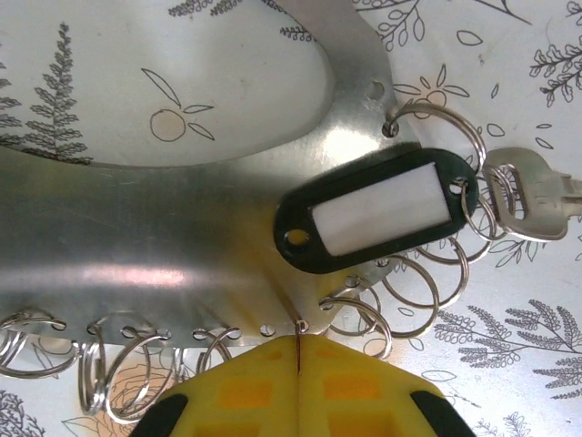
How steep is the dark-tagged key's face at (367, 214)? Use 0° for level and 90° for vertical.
9°
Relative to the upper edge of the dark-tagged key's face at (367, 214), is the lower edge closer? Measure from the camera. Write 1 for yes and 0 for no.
0
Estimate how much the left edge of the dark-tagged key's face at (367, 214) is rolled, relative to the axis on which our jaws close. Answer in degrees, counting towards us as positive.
-7
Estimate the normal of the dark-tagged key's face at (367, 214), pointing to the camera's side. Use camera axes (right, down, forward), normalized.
(-0.13, 0.32, -0.94)
